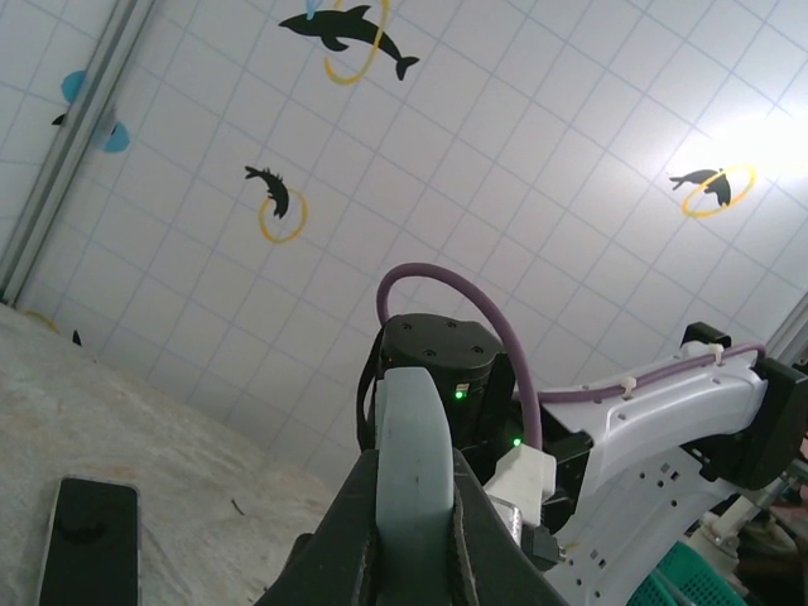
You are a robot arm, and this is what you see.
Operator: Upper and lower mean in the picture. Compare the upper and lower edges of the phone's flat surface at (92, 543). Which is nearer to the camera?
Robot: lower
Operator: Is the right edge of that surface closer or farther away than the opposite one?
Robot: farther away
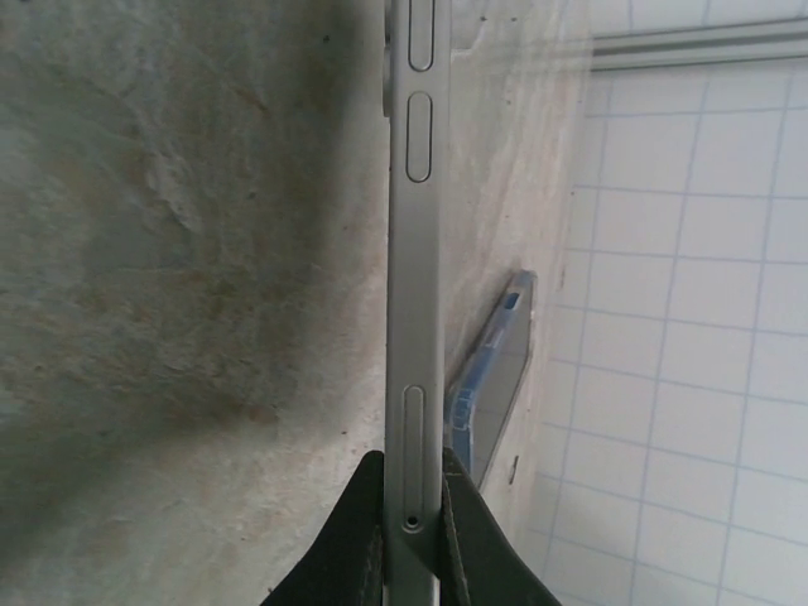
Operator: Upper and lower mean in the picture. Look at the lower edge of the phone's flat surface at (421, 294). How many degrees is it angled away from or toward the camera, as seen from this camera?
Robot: toward by 1°
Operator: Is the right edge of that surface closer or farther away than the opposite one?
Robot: farther away
